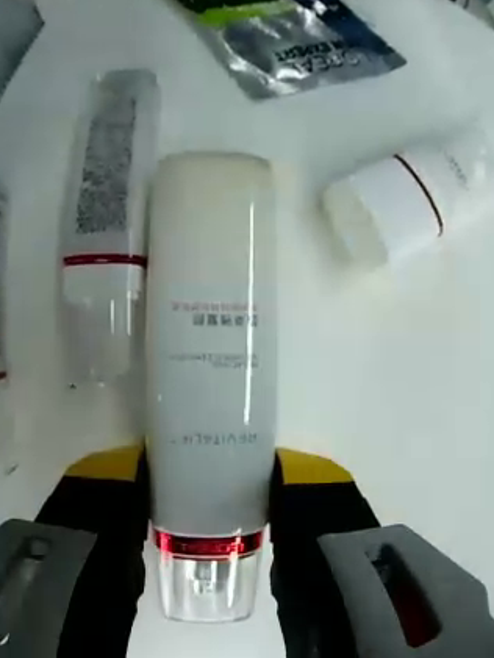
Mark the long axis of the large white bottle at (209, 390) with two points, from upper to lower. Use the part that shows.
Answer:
(206, 153) and (210, 621)
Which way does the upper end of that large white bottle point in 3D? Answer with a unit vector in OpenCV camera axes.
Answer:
[-0.02, -1.00, -0.01]
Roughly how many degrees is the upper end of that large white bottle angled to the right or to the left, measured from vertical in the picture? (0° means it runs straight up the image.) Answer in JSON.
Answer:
{"direction": "none", "degrees": 0}
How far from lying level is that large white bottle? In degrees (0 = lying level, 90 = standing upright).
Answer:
1 degree
